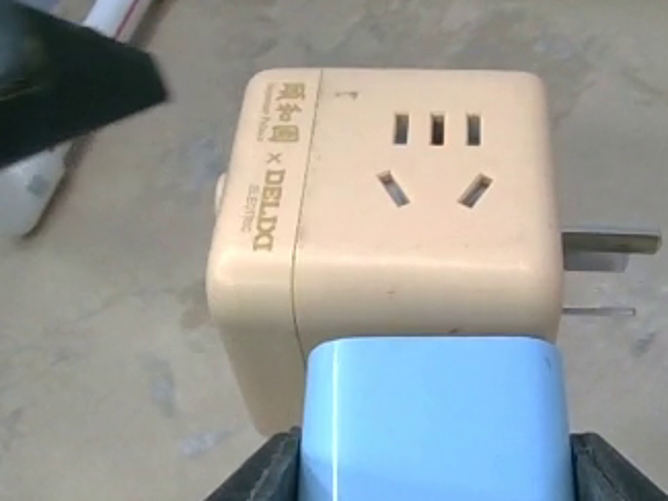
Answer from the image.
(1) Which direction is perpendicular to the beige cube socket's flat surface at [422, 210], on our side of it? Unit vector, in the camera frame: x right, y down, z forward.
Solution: [-0.10, -0.61, -0.79]
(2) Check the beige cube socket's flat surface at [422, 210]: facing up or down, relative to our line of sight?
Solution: Up.
